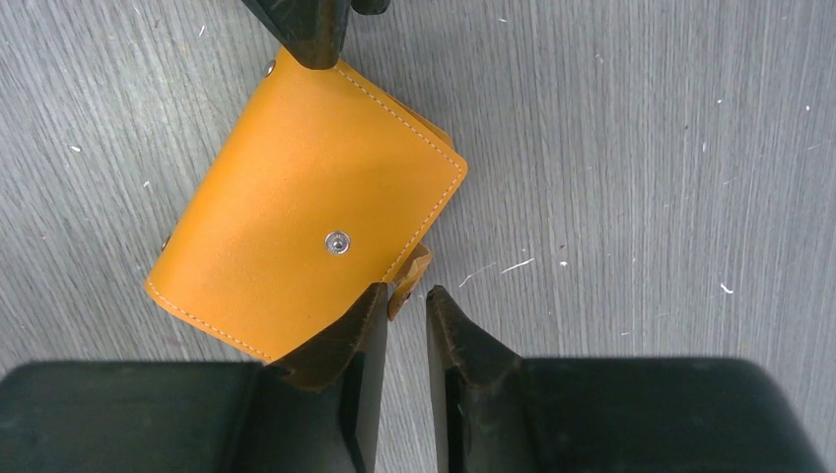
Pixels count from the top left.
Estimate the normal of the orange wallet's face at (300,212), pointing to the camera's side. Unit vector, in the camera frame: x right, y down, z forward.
(0.24, 0.28, -0.93)
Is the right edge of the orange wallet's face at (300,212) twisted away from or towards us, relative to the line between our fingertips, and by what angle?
13° away
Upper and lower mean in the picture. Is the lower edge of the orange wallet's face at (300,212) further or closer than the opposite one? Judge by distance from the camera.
further
